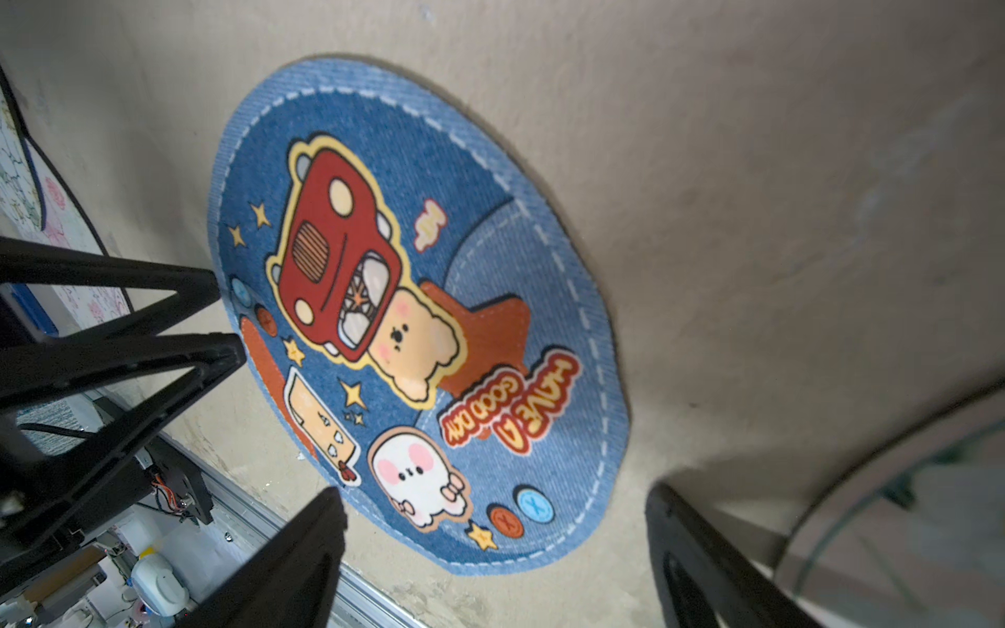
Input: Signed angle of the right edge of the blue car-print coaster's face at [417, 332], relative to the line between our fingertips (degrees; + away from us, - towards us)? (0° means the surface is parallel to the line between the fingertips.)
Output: -26
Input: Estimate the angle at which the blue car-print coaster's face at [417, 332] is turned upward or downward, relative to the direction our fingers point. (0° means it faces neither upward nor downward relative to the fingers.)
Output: 0 degrees
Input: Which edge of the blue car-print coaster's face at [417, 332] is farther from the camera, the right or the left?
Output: left
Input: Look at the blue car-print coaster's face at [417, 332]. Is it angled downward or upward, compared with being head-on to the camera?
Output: down
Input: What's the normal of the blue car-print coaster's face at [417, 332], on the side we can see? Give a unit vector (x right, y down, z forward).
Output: [-0.44, 0.40, -0.81]
